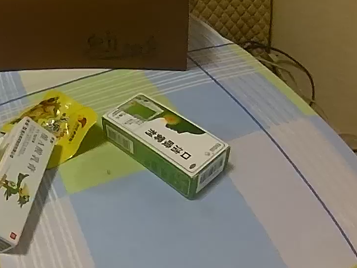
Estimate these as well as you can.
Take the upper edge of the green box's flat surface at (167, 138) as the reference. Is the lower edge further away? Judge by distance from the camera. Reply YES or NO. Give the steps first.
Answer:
Normal (right, down, forward): [0.05, -0.74, -0.67]
Result: NO
